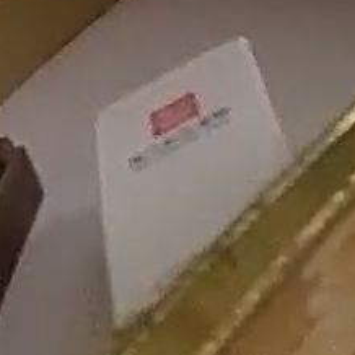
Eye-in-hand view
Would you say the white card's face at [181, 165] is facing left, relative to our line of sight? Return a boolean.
True

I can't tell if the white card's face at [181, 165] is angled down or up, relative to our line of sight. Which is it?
Up.

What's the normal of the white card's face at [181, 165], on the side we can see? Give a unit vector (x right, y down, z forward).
(-0.39, -0.76, -0.52)

